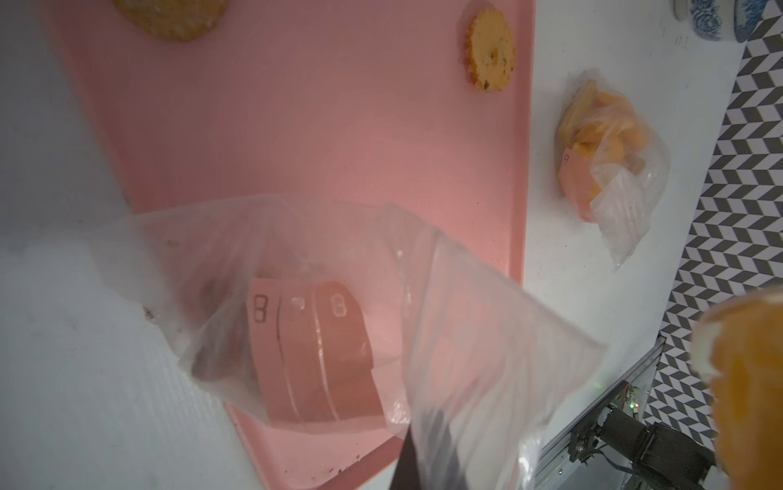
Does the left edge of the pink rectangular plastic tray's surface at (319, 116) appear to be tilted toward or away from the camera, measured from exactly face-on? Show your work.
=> Normal (right, down, forward): [0.49, 0.23, -0.84]
Result: Toward
